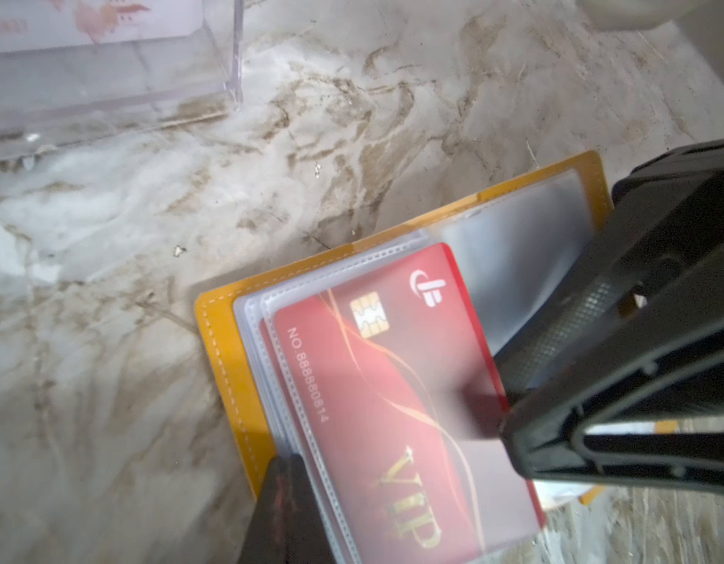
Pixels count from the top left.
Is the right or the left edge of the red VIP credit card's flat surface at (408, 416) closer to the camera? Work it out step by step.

Normal (right, down, forward): (0.27, -0.07, -0.96)
Result: The left edge.

